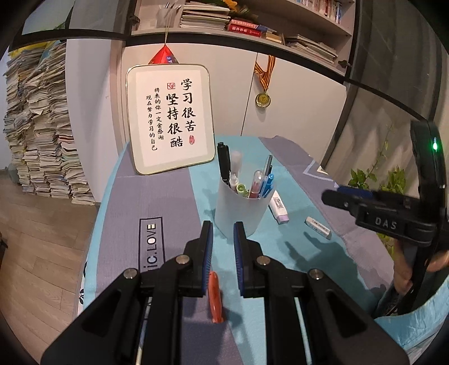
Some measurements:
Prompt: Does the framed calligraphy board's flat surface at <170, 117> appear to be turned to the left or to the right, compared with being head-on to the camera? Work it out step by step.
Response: Normal (right, down, forward): (0.51, 0.21, -0.83)
Result: Right.

